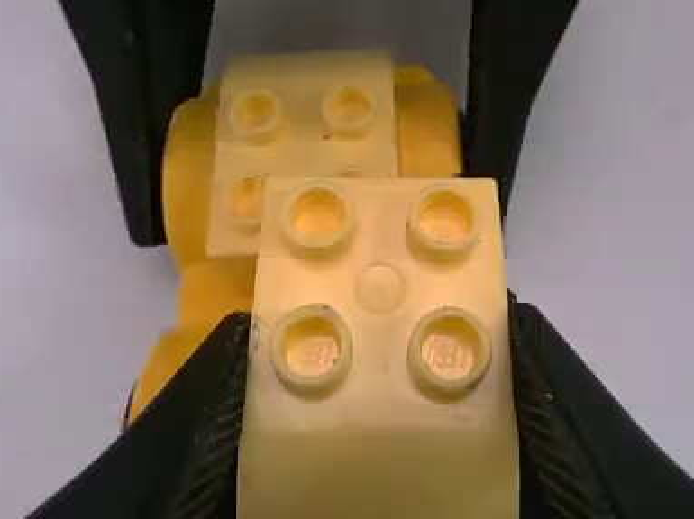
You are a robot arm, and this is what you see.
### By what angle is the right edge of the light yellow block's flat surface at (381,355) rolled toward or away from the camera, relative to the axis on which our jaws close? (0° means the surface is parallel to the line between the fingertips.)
Toward the camera by 2 degrees

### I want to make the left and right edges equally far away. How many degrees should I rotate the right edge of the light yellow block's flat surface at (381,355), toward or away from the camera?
Turn it away from the camera by 2 degrees

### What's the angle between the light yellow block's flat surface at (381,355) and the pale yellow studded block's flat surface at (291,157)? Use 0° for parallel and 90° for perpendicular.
6 degrees

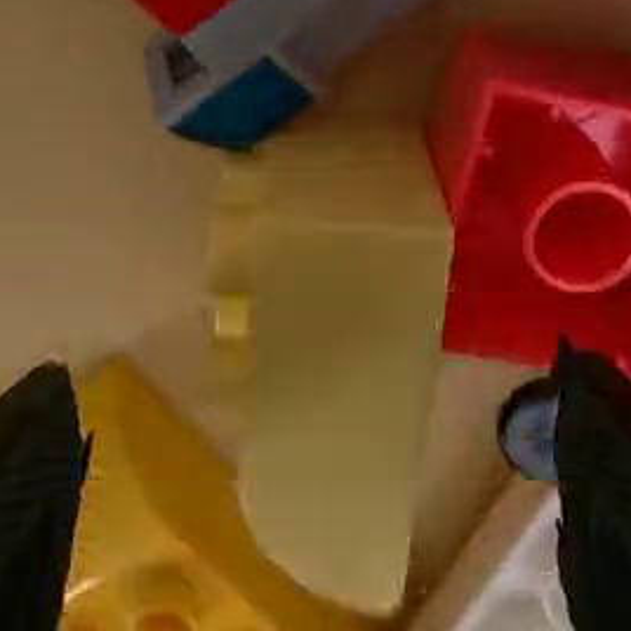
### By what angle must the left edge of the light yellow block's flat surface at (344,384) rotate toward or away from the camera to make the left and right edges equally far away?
0 degrees

